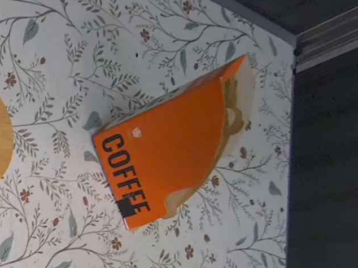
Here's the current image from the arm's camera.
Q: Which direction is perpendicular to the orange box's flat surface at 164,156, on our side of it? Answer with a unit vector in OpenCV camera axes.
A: (-0.35, 0.31, -0.89)
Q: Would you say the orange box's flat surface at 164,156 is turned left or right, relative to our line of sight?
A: left
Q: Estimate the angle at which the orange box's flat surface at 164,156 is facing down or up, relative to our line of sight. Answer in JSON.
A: {"direction": "down", "degrees": 21}
